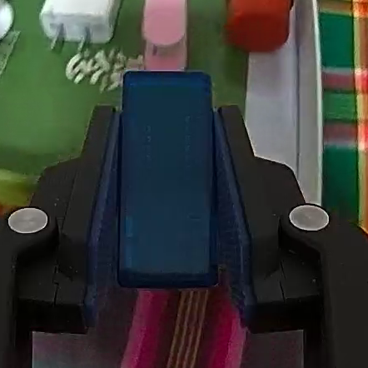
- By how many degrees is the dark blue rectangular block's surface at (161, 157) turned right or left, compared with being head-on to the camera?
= 3 degrees left
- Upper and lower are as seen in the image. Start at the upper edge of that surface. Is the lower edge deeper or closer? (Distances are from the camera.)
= closer
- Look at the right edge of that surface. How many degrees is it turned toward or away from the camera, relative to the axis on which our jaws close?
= 3 degrees toward the camera
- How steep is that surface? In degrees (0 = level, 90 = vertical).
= 2 degrees
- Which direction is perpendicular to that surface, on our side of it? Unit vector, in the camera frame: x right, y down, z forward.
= (0.00, -0.37, -0.93)
